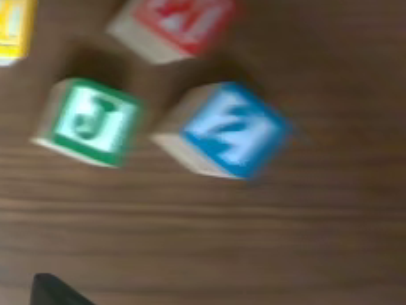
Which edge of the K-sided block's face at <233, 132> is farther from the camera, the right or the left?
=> right
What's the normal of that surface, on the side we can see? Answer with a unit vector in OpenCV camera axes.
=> x=0.41, y=0.01, z=-0.91
